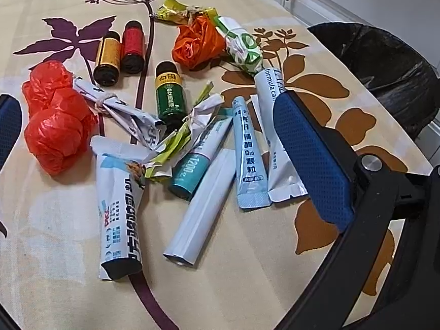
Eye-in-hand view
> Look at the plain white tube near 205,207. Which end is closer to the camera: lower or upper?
lower
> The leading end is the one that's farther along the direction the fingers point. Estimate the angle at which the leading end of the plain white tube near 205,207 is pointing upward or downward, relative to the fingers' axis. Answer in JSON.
{"direction": "up", "degrees": 8}
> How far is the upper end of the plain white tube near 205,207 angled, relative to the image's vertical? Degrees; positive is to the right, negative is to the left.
25
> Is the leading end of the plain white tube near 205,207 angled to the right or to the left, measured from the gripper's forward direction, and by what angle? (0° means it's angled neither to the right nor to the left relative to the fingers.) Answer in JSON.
{"direction": "right", "degrees": 28}
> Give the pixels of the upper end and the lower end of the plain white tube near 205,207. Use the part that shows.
231,148 and 177,263
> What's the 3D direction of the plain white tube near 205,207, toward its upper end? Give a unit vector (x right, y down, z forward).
x=0.29, y=-0.72, z=0.63
